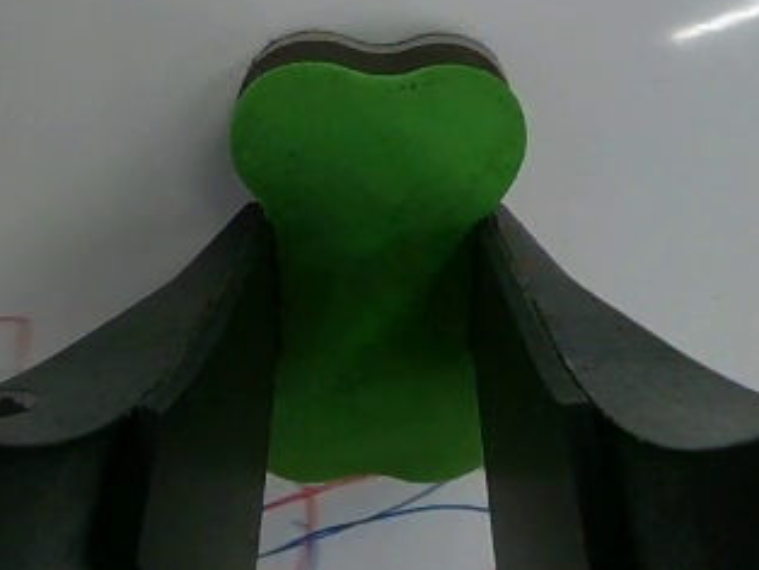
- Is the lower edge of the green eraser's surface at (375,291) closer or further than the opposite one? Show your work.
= Normal (right, down, forward): (0.04, 0.57, -0.82)
Result: Further
